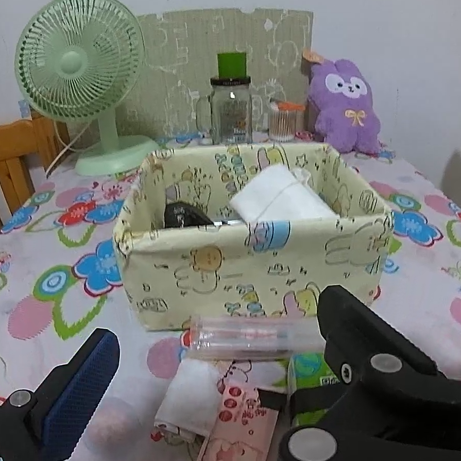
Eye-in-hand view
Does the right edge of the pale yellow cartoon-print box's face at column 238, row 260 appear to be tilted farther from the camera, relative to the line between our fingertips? Yes
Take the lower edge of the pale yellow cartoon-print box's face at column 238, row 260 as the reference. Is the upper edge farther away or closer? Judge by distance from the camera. Closer
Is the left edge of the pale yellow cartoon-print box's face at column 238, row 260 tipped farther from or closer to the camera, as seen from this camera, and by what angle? Closer to the camera by 10°
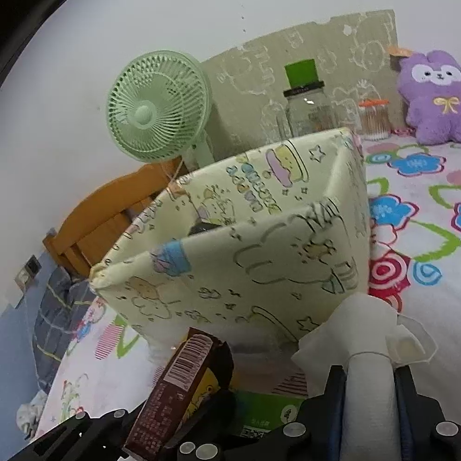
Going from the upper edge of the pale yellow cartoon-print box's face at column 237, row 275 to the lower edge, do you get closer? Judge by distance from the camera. No
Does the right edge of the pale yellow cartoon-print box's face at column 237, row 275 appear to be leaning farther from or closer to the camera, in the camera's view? Closer to the camera
